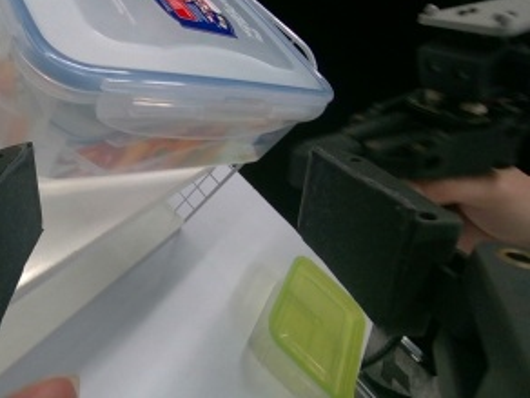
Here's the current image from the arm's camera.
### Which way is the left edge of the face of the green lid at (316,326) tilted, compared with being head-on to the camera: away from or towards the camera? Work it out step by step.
Normal (right, down, forward): (0.60, -0.61, -0.52)
Result: Towards the camera

